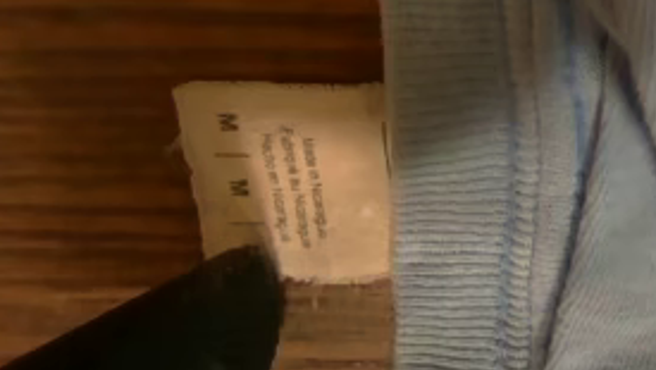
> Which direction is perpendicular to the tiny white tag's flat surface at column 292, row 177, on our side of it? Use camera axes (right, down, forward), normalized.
(-0.30, 0.50, -0.81)
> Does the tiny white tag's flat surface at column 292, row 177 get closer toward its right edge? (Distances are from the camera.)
Yes.
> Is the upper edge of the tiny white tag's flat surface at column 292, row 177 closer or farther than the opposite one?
Closer.
